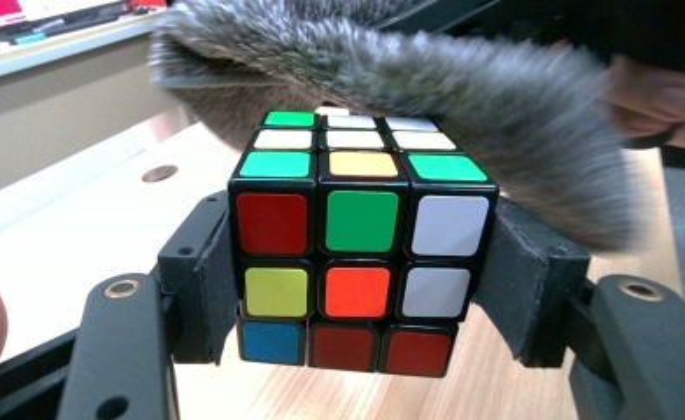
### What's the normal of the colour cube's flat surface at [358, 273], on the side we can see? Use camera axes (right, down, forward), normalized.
[0.00, 0.41, -0.91]

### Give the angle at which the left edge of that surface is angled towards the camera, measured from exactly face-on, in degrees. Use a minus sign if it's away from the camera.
2

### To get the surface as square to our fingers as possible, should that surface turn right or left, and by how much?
Turn it right by 4°

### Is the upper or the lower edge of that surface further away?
Lower

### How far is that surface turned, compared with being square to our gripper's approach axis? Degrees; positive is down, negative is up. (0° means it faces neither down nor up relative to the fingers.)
6

